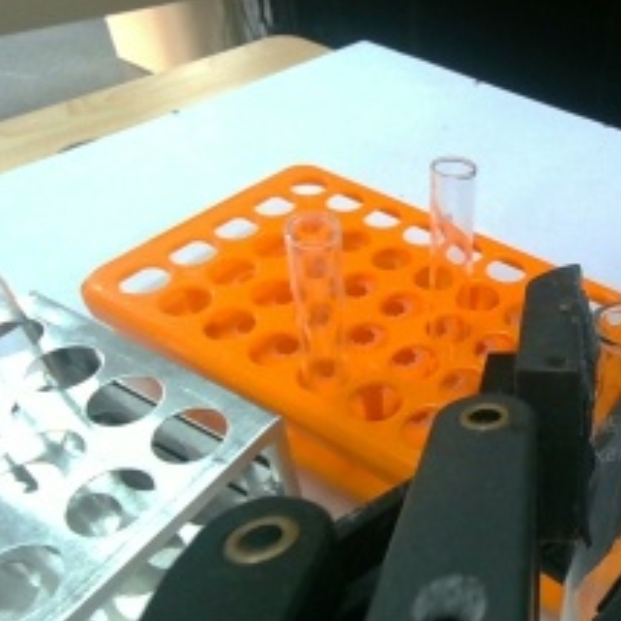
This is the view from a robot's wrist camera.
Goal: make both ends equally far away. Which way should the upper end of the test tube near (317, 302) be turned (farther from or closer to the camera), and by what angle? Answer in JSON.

{"turn": "farther", "degrees": 47}

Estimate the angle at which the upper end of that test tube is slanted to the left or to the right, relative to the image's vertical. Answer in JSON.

{"direction": "left", "degrees": 3}

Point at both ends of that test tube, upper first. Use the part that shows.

(313, 213) and (323, 390)

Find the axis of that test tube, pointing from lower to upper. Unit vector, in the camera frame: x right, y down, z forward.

[-0.04, -0.68, -0.73]

